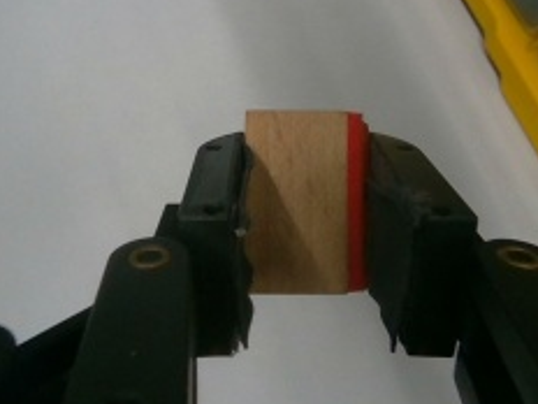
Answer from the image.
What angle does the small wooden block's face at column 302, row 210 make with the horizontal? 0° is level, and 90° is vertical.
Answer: 16°
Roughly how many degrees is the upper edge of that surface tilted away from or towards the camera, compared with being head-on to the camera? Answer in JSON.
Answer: {"direction": "towards", "degrees": 5}
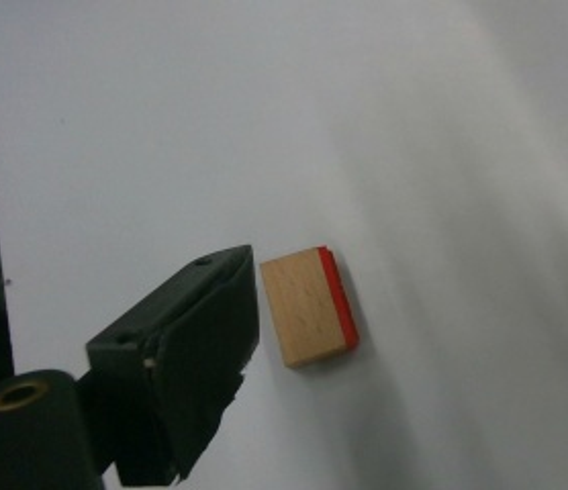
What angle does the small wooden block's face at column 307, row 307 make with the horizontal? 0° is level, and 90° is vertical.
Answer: 4°
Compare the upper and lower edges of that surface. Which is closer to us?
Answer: The lower edge
